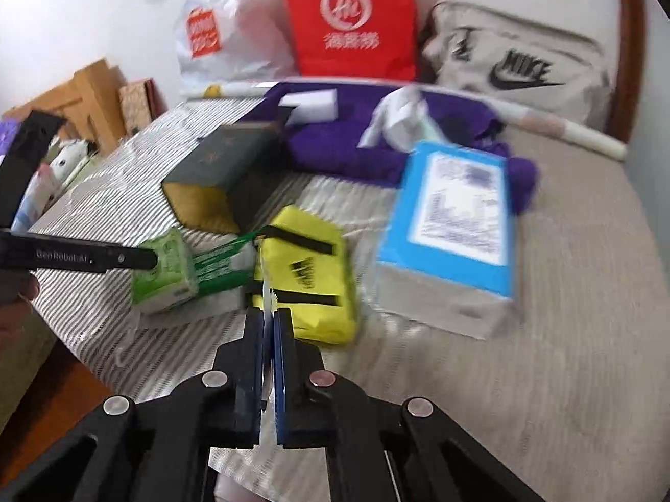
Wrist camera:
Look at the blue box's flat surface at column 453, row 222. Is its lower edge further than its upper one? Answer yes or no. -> no
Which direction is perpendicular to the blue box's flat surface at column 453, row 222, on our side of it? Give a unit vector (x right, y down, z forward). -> (-0.05, -0.65, -0.75)
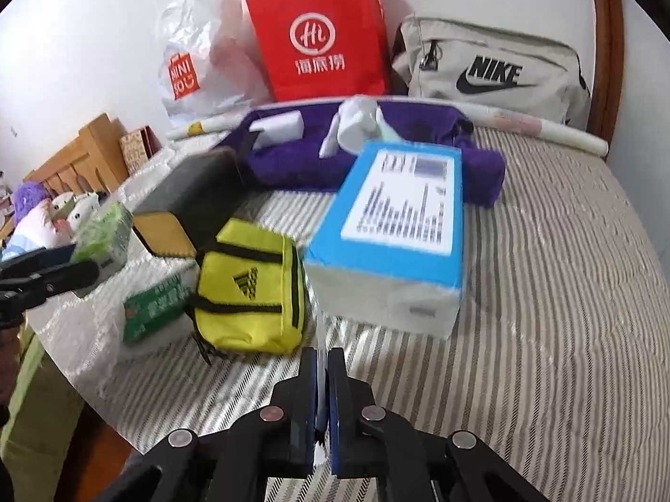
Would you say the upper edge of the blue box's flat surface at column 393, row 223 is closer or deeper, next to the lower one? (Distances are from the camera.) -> deeper
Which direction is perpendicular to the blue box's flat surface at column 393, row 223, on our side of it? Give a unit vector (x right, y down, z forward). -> (-0.15, -0.69, -0.71)
